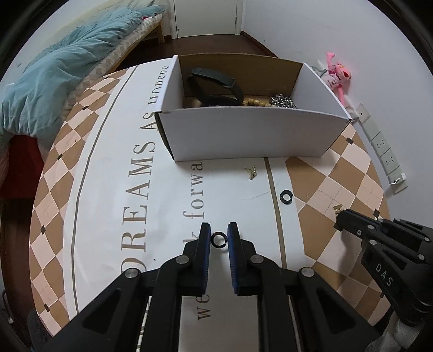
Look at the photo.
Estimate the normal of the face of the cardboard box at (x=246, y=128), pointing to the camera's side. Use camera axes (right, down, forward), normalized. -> (0.08, 0.90, -0.44)
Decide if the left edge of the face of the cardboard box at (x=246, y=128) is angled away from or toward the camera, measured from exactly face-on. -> toward
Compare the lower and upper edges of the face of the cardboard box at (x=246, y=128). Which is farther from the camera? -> lower
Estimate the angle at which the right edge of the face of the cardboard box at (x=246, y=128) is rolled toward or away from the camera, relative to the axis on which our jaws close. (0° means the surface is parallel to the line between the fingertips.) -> 5° away
